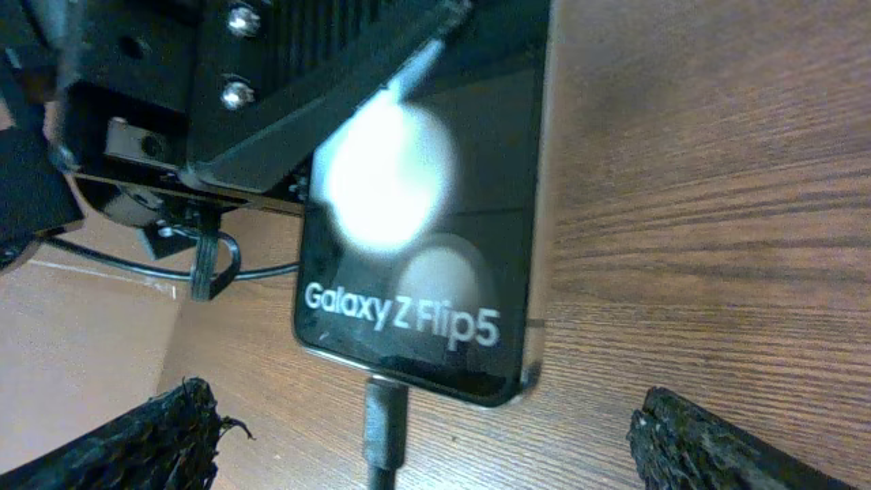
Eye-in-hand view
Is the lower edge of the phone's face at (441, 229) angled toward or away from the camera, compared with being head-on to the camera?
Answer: toward
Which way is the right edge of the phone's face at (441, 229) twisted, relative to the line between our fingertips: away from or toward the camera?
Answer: toward
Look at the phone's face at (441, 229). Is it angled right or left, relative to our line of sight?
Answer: left
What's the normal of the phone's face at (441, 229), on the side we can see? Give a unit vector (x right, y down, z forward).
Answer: x=-0.57, y=-0.12, z=-0.82
